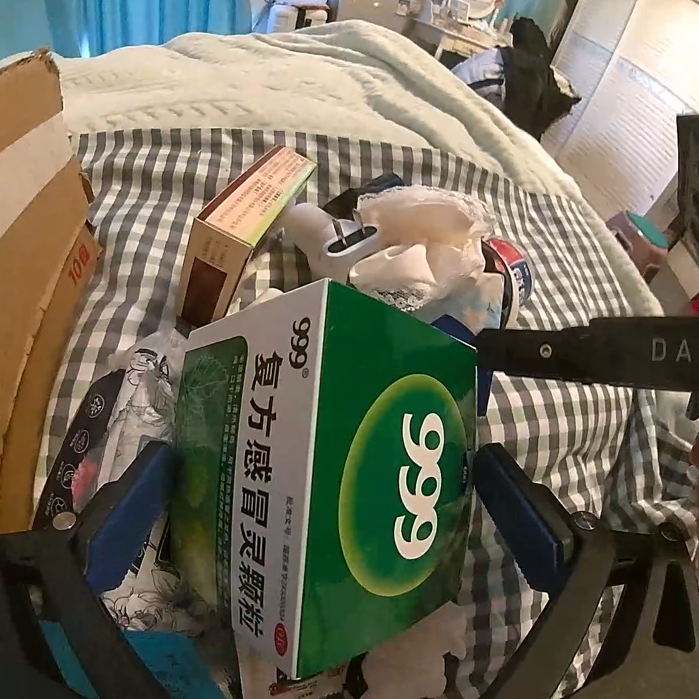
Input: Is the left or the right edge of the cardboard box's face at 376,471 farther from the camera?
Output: the right edge
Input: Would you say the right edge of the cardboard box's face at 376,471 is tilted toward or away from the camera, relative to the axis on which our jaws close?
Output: away from the camera
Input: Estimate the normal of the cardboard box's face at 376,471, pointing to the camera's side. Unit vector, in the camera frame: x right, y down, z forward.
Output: (0.70, -0.08, -0.71)
